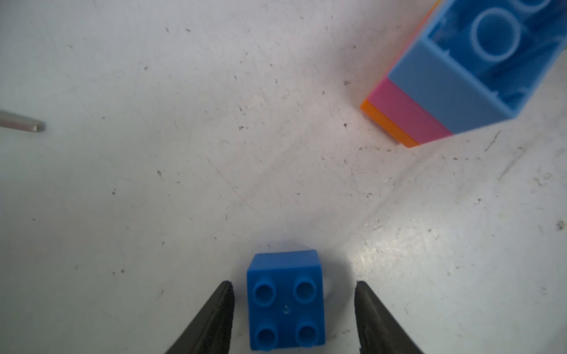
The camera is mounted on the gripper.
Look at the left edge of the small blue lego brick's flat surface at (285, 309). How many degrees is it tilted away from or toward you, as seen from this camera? away by 1 deg
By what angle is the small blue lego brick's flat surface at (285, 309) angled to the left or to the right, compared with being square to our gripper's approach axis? right by 1 deg
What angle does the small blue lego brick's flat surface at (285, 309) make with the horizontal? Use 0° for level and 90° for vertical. 1 deg
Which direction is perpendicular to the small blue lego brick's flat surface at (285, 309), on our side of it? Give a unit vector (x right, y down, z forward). x=-0.03, y=-0.02, z=-1.00
